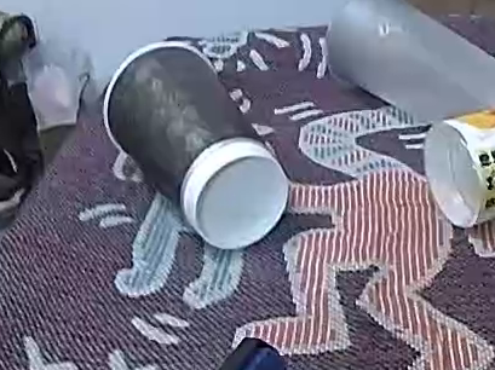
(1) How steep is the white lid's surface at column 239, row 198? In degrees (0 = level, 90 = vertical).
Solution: 89 degrees
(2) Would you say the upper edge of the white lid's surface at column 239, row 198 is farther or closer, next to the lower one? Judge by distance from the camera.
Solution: closer
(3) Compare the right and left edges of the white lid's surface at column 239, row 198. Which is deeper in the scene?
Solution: right
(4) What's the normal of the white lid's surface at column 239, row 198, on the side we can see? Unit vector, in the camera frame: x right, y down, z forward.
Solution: [0.38, 0.43, -0.82]
